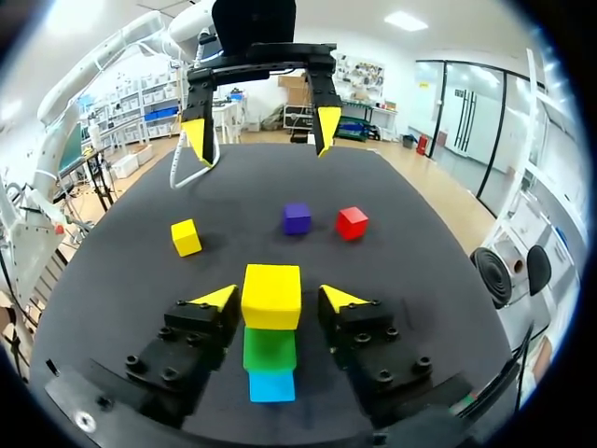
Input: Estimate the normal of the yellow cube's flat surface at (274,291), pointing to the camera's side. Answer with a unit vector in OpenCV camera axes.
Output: (0.09, -0.77, -0.64)
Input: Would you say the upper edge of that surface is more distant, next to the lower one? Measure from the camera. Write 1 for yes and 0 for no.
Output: 1
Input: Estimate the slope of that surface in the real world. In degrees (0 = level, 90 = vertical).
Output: 0 deg
